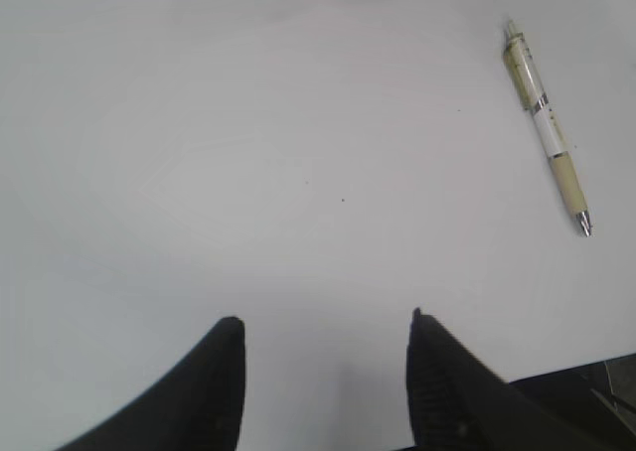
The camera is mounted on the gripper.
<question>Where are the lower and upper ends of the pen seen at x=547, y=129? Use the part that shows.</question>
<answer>x=590, y=235 and x=505, y=23</answer>
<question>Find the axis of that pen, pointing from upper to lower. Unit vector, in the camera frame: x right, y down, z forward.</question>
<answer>(0.33, 0.94, -0.08)</answer>
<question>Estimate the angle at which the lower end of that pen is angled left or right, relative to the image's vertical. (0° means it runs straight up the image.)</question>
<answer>right by 22 degrees</answer>
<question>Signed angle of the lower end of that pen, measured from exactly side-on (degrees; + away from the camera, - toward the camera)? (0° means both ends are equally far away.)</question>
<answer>-6</answer>
